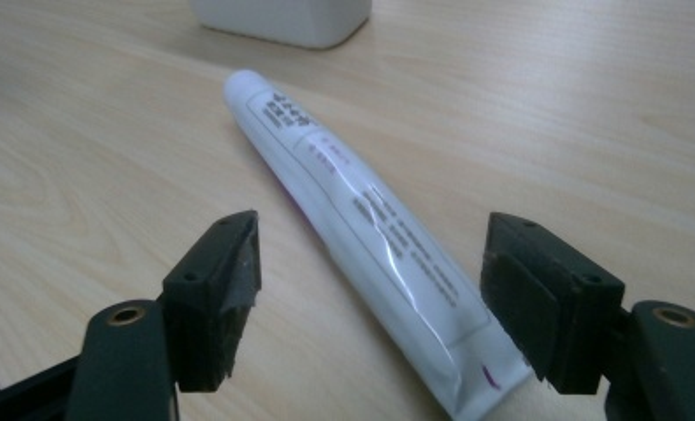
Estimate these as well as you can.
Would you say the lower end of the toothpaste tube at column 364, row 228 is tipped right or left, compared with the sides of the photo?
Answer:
right
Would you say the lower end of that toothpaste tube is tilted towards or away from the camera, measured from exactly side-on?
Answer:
towards
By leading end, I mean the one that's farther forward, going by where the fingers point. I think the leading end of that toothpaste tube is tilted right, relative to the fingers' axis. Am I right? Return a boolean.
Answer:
false
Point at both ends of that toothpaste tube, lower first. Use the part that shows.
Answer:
column 501, row 400 and column 238, row 70
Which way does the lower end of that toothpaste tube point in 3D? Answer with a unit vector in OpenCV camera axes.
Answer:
[0.53, 0.67, -0.52]
